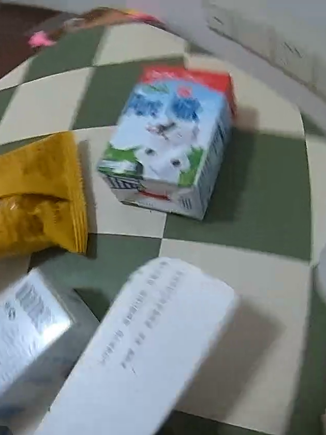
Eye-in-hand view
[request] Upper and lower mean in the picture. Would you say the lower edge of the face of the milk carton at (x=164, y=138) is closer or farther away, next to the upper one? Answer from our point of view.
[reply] closer
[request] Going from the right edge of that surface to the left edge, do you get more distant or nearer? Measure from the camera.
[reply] more distant
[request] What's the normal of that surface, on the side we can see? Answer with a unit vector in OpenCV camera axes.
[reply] [-0.17, -0.46, -0.87]
